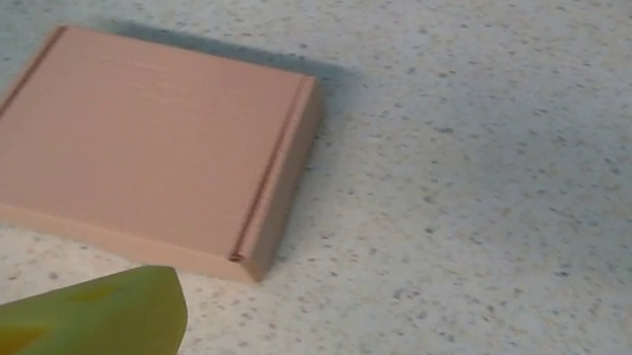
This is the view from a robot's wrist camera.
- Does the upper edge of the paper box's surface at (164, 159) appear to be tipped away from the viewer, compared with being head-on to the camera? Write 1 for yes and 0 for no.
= 1
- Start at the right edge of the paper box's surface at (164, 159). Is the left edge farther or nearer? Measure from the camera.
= farther
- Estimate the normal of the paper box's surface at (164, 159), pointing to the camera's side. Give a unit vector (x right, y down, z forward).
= x=-0.15, y=-0.36, z=-0.92
